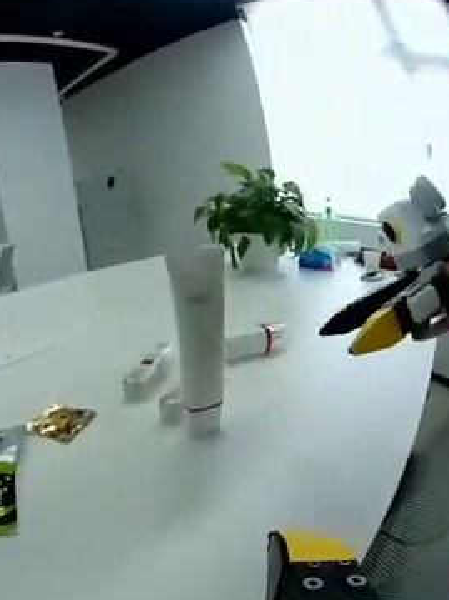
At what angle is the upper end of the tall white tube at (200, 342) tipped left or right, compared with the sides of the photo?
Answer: Left by 3°.
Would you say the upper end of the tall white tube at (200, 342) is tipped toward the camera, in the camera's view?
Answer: Yes.
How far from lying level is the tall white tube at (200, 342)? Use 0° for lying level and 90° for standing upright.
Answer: 89°.
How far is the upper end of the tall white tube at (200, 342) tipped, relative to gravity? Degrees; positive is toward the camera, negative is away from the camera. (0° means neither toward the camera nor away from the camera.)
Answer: -1
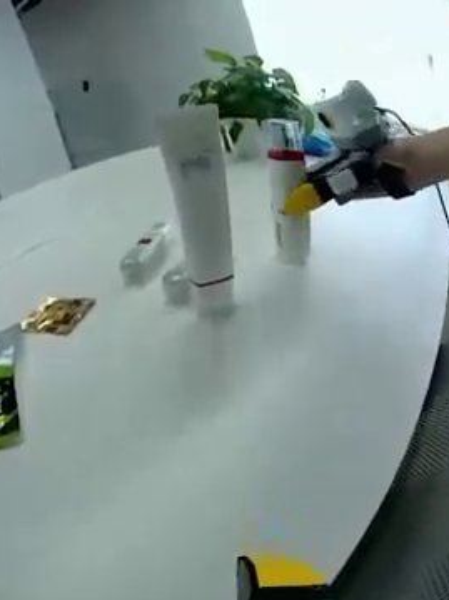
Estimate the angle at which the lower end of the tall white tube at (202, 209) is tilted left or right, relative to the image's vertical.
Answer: Right by 9°.
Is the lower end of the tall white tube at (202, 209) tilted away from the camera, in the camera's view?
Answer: Yes.
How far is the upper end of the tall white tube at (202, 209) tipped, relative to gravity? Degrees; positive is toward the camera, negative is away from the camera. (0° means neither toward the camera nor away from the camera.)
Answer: -1
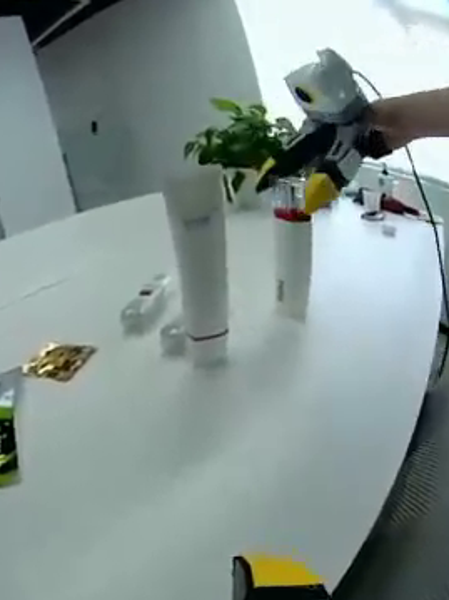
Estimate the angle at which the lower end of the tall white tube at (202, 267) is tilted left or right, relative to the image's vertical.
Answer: Right by 5°.
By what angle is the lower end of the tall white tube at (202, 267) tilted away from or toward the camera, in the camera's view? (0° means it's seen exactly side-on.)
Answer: Away from the camera by 20°.
